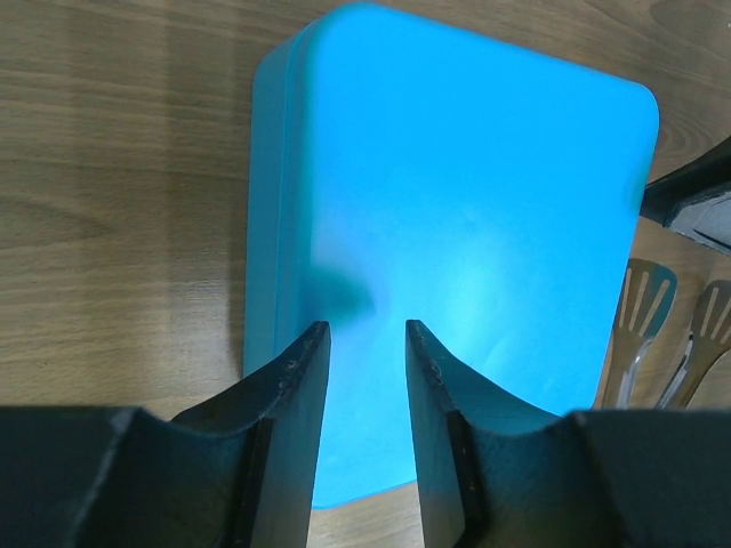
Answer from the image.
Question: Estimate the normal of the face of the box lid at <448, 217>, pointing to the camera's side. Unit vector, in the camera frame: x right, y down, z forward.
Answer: x=0.47, y=0.23, z=-0.86

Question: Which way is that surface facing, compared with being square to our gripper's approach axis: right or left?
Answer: Right

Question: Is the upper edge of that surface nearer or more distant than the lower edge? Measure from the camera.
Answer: Nearer

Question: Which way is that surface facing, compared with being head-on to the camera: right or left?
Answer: Right

